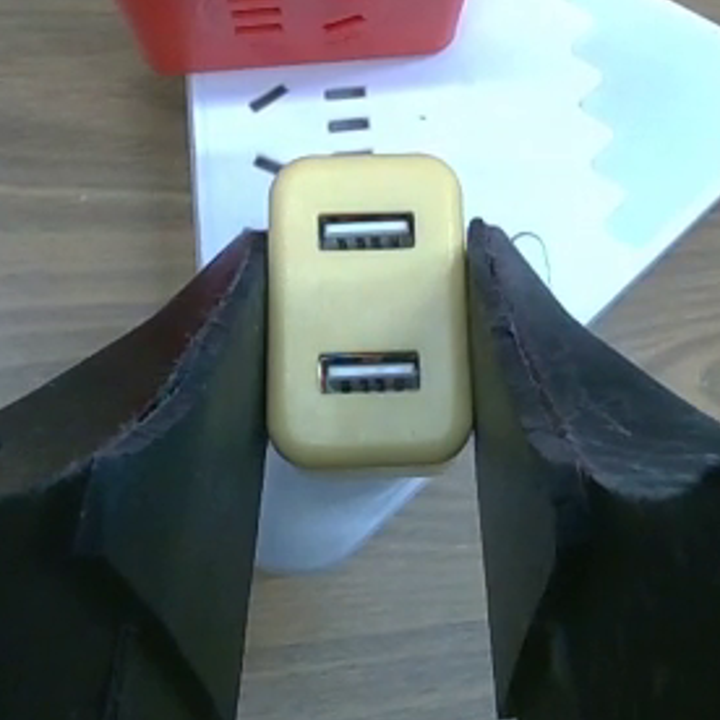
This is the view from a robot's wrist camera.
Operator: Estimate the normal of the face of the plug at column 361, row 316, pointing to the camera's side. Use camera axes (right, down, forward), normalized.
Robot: x=0.03, y=-0.13, z=-0.99
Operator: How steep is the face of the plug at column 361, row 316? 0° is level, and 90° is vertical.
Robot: 13°.
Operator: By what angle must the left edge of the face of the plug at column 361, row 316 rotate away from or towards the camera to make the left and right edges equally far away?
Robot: Turn it 2° away from the camera.
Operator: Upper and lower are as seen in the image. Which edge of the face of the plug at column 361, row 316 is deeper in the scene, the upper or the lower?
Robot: Upper.
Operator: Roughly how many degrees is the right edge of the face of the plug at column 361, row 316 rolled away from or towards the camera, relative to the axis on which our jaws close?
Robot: 5° away.
